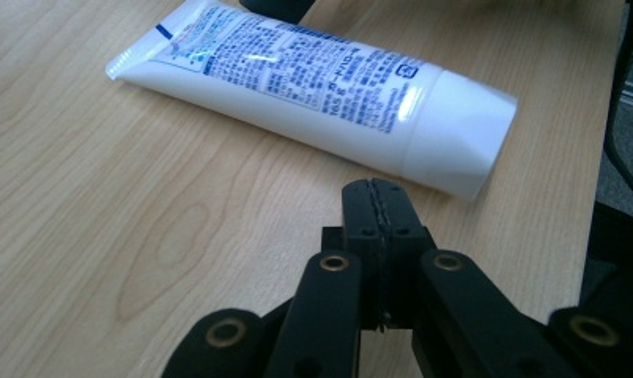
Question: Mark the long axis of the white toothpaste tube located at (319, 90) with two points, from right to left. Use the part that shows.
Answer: (499, 149) and (111, 23)

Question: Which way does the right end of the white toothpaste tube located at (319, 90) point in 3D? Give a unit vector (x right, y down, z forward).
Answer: x=0.88, y=0.36, z=-0.30

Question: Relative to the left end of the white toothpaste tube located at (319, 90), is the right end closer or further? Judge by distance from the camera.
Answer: Closer

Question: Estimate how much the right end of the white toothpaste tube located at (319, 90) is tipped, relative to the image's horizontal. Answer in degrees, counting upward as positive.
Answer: -18

